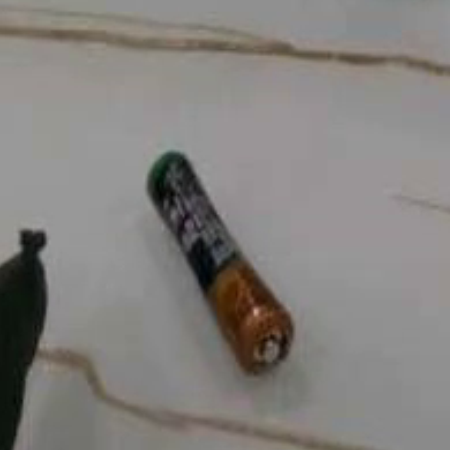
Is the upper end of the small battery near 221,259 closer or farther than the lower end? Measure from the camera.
farther
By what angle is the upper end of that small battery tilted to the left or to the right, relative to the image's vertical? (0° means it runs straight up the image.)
left by 31 deg
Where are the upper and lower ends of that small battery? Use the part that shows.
160,156 and 281,360
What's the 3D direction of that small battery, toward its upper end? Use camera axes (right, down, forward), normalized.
[-0.46, -0.55, 0.70]
